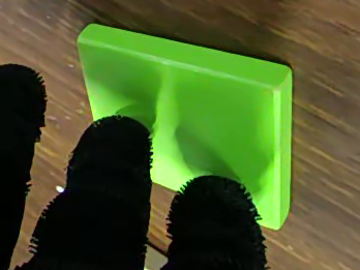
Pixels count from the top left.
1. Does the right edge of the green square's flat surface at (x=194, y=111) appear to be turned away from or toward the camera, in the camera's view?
toward
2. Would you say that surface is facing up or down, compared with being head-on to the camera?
down
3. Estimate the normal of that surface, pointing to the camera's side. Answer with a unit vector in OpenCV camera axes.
x=-0.43, y=0.65, z=-0.63
